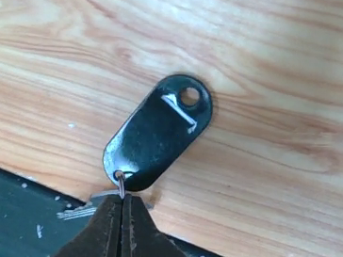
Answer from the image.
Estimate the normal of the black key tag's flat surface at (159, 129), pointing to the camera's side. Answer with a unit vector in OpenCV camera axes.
(-0.34, 0.38, -0.86)
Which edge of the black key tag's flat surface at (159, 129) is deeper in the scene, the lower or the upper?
Lower.
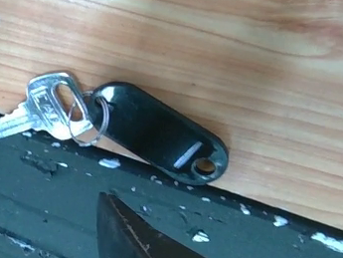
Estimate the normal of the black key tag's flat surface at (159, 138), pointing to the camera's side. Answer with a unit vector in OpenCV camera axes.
(-0.18, 0.51, -0.84)
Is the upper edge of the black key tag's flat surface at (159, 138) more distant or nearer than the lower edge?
Nearer.
